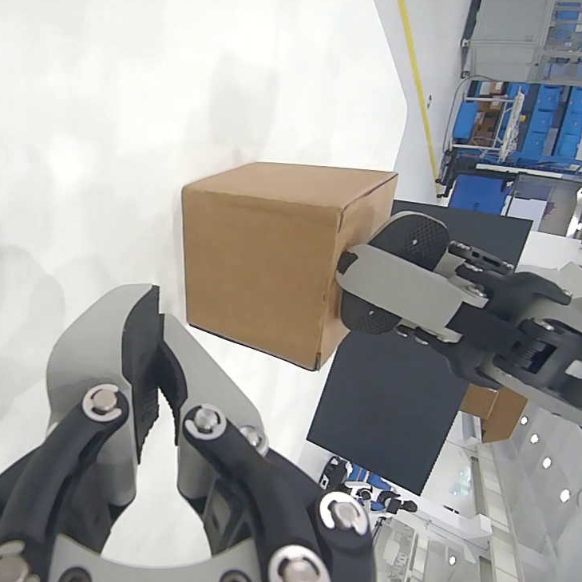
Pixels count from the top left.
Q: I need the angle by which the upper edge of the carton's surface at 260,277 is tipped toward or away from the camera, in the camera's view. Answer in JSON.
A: {"direction": "toward", "degrees": 22}
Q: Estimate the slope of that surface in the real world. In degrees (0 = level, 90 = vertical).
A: 89 deg
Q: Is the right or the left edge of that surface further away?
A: left
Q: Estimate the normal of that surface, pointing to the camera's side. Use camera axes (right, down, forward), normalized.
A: [-0.38, 0.37, -0.85]
